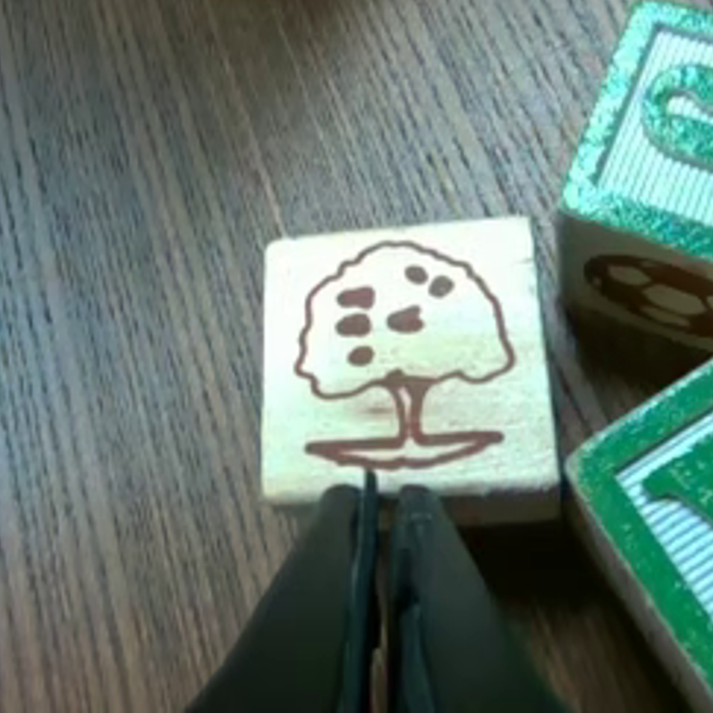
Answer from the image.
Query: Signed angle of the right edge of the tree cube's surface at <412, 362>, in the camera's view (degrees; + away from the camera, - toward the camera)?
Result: -8
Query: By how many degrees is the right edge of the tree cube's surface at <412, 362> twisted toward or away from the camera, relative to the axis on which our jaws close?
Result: 9° toward.
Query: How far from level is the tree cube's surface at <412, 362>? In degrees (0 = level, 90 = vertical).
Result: 3°.
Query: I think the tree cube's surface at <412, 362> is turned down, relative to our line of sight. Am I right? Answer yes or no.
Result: No.
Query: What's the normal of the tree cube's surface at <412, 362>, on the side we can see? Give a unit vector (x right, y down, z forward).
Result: x=-0.18, y=-0.29, z=-0.94
